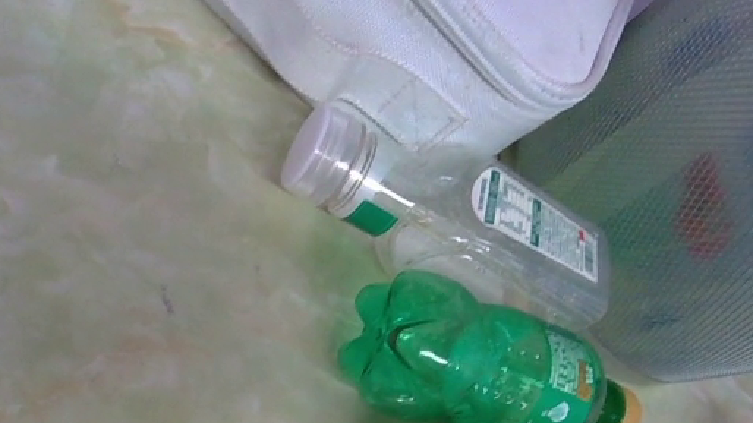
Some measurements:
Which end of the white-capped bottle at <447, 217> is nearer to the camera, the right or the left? The left end
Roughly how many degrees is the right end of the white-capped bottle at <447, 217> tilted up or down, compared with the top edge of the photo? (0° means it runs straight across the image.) 23 degrees down
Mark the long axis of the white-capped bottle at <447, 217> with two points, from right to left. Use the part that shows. <618, 290> and <290, 150>
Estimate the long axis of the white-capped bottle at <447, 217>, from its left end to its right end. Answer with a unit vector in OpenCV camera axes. (0.89, 0.38, 0.26)
